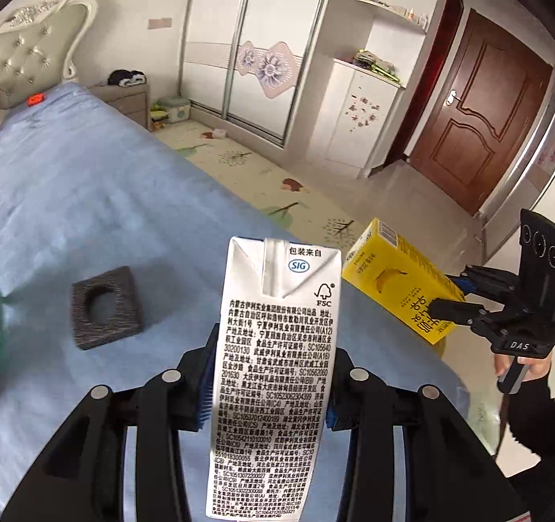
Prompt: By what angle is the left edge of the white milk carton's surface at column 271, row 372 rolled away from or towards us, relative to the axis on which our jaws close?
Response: Towards us by 1 degree

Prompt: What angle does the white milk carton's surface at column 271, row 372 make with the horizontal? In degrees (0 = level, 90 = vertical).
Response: 30 degrees

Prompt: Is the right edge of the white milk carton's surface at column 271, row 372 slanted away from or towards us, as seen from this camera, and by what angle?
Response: Away from us by 3 degrees

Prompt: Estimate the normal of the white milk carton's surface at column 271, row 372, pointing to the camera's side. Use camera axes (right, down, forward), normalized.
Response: (0.08, -0.20, -0.98)

